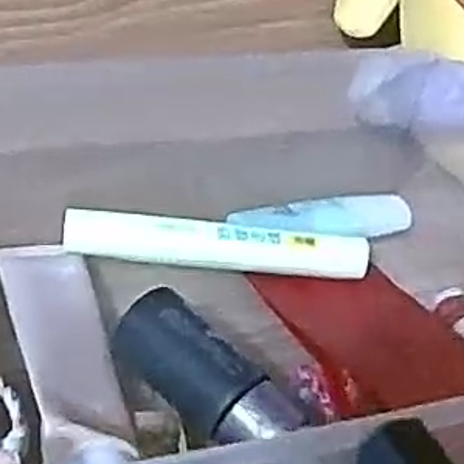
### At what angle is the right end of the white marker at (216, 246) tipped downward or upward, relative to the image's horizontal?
downward by 6 deg

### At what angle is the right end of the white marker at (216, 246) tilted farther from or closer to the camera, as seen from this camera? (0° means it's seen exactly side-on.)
farther from the camera by 5 deg

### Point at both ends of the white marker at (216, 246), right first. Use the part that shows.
(369, 262) and (63, 229)

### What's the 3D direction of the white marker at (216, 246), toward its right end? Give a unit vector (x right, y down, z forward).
x=0.99, y=0.11, z=0.11

